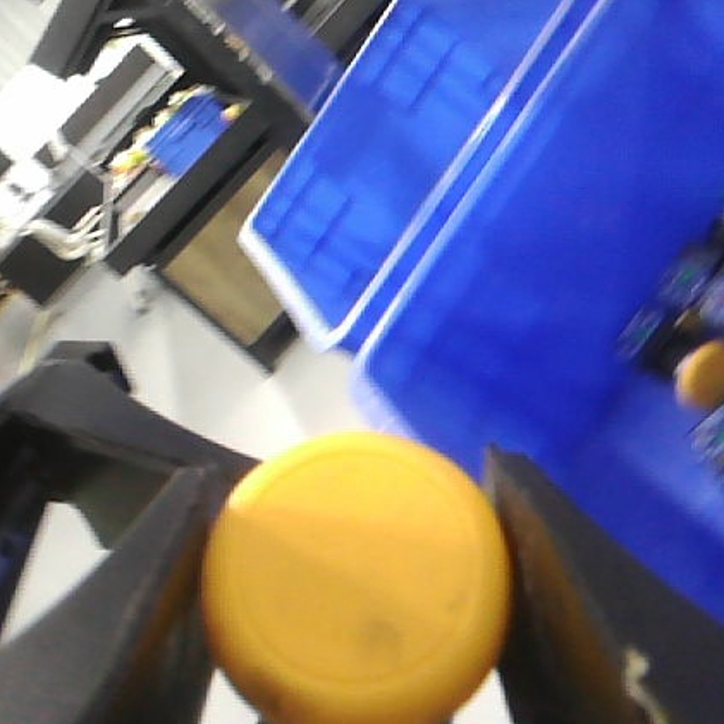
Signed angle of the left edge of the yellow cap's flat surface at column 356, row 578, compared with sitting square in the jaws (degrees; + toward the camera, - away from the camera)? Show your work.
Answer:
Normal (right, down, forward): (0.05, -0.52, -0.85)
Line between the fingertips: (1.00, -0.02, 0.01)
Result: 3
